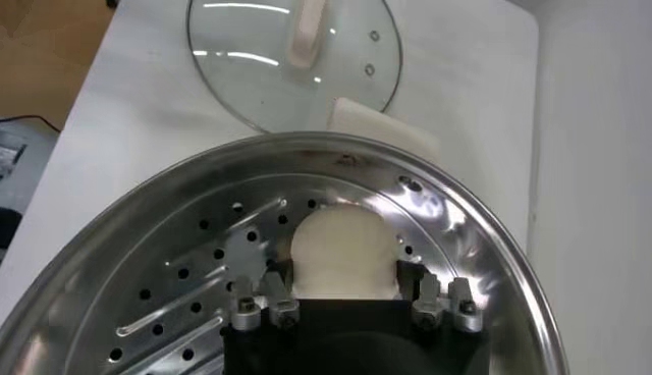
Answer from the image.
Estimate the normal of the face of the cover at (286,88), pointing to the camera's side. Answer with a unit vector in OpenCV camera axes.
x=0.23, y=-0.19, z=-0.95

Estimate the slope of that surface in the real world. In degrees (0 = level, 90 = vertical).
2°

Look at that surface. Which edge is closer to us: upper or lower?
the lower edge

